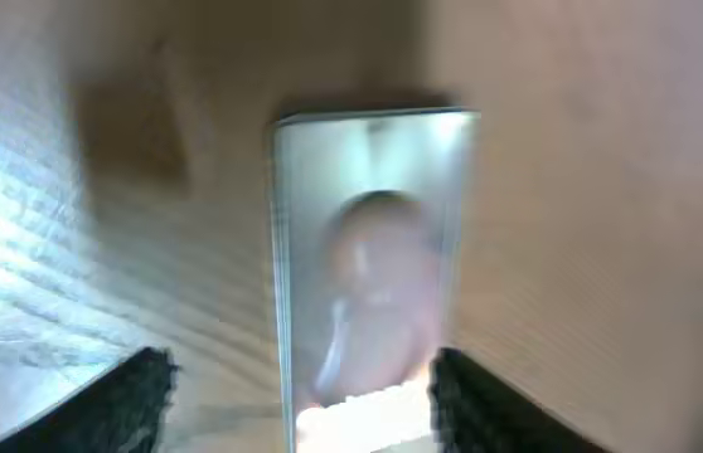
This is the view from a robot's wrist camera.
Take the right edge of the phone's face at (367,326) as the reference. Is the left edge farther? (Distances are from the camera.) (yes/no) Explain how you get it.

Normal (right, down, forward): (0.49, 0.29, -0.82)
Result: no

